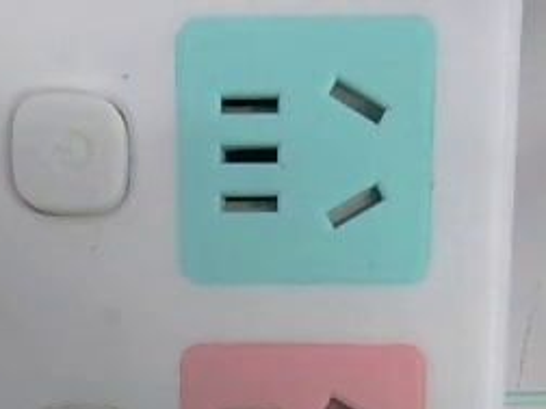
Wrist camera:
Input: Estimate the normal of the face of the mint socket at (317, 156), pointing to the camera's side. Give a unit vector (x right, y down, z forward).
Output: [-0.03, -0.20, -0.98]
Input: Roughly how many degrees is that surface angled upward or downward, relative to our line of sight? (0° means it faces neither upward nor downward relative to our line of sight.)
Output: 14° up.
